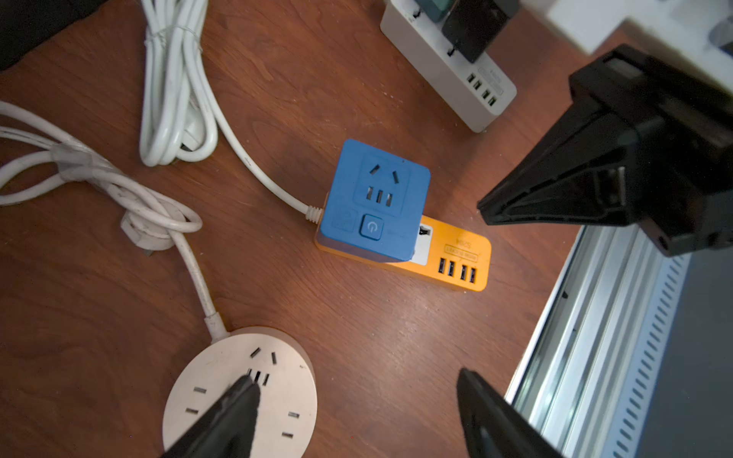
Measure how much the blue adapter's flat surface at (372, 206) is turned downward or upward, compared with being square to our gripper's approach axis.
Up by 36 degrees
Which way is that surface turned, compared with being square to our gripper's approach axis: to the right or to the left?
Right
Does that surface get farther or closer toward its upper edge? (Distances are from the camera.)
Farther
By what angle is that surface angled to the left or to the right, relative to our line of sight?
Right by 11 degrees
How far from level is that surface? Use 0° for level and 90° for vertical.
5 degrees
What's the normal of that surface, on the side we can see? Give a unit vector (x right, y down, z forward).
x=0.16, y=-0.17, z=-0.97
